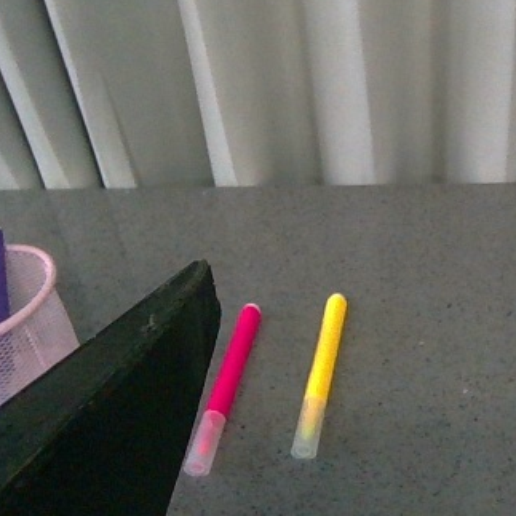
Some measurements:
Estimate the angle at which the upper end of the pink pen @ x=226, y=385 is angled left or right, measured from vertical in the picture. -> 20 deg right
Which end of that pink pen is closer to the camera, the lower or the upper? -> Lower
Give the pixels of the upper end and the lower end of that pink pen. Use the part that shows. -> x=255, y=304 and x=194, y=476
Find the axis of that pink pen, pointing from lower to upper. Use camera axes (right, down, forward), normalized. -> (0.24, -0.65, 0.72)
